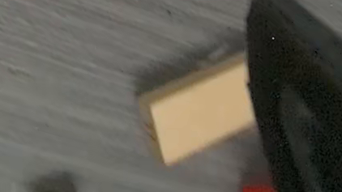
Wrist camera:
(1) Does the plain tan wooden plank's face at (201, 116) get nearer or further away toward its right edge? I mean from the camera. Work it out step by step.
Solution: Normal (right, down, forward): [0.54, 0.17, -0.82]
Result: further away
